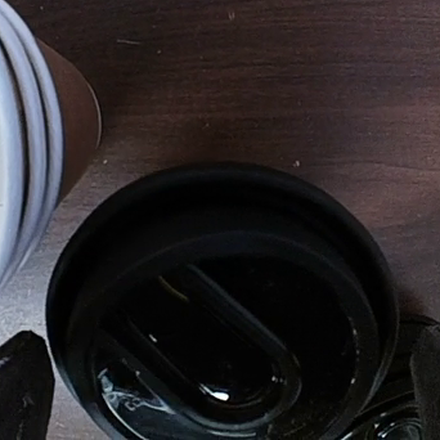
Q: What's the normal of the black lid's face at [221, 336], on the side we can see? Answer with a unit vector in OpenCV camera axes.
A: (0.02, 0.27, -0.96)
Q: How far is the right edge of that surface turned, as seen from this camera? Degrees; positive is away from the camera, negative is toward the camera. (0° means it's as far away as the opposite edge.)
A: 1
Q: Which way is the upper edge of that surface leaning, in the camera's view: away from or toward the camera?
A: toward
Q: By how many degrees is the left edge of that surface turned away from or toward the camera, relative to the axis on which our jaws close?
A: toward by 2 deg
